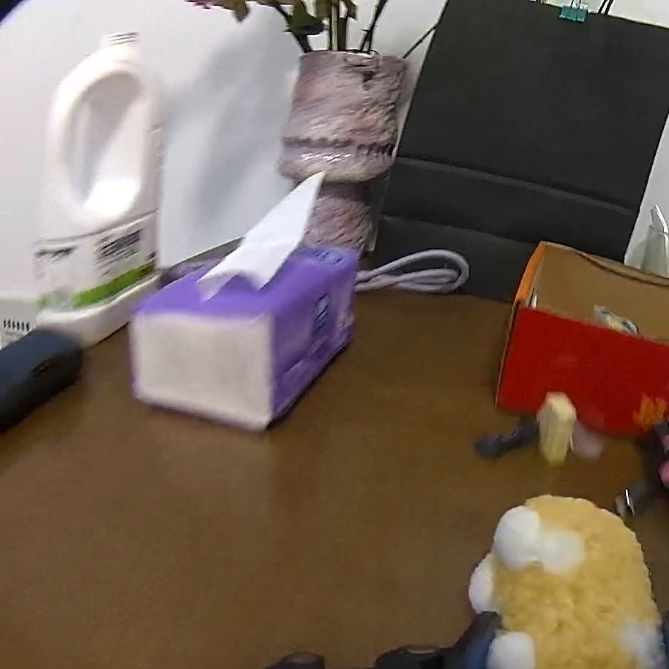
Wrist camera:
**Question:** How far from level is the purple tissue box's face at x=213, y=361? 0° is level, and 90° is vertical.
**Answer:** 90 deg

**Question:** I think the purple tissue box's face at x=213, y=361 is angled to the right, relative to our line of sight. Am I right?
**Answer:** no

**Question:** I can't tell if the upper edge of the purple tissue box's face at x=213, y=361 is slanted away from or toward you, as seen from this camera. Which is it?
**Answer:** toward me

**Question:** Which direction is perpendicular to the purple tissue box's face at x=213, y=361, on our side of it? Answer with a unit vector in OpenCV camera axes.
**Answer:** [-0.36, 0.34, -0.87]

